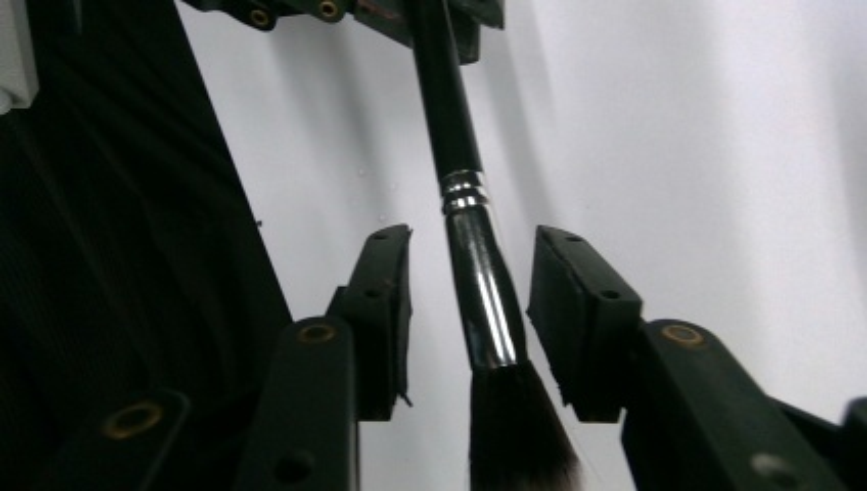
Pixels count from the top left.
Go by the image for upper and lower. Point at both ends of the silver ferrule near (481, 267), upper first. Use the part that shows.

(458, 173) and (505, 365)

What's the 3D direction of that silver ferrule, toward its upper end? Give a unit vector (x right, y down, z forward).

x=-0.21, y=-0.95, z=0.24

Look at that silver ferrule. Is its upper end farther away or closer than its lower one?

farther away

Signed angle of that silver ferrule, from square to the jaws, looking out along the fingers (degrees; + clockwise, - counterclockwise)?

-15

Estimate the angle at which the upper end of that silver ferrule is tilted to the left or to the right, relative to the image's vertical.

14° left

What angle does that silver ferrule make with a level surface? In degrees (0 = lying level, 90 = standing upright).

23°

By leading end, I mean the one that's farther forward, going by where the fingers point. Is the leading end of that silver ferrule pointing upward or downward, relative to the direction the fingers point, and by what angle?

58° up

